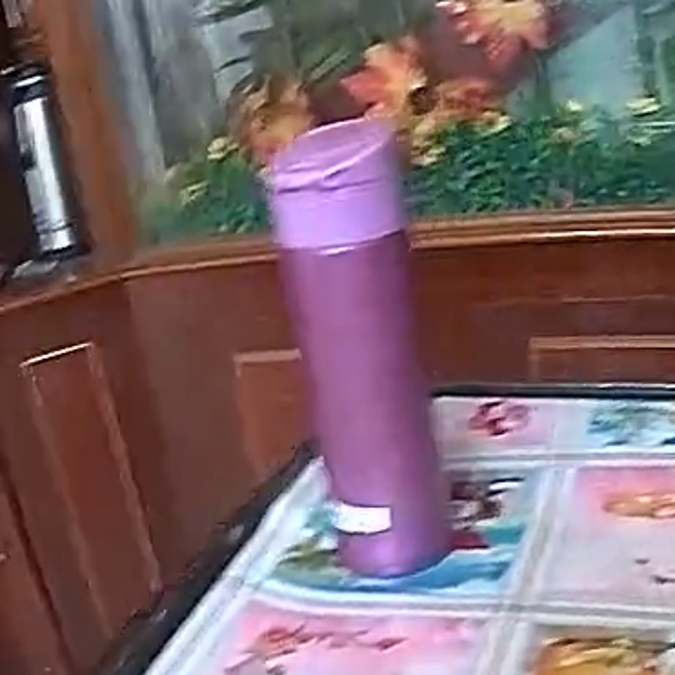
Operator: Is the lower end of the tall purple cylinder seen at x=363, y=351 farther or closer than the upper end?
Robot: Farther
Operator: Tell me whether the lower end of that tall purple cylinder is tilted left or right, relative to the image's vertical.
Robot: Right
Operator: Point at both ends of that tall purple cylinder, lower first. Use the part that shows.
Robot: x=401, y=577 and x=323, y=126
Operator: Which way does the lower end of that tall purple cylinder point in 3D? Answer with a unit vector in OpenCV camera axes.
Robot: [0.17, 0.94, 0.28]
